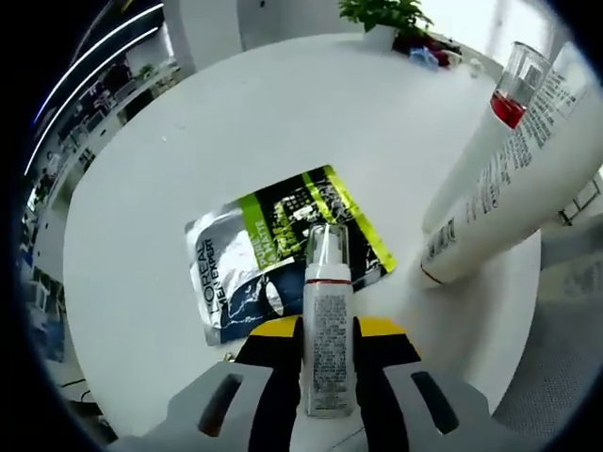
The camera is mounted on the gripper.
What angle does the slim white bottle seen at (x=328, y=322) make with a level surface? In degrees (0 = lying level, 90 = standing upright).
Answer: 13°
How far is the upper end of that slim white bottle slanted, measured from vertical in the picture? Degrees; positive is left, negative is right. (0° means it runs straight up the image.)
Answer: 0
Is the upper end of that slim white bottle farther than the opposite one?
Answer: yes
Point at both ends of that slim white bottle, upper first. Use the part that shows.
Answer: (x=327, y=224) and (x=328, y=417)
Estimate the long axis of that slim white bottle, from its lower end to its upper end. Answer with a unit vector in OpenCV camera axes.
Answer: (0.07, -0.75, 0.65)
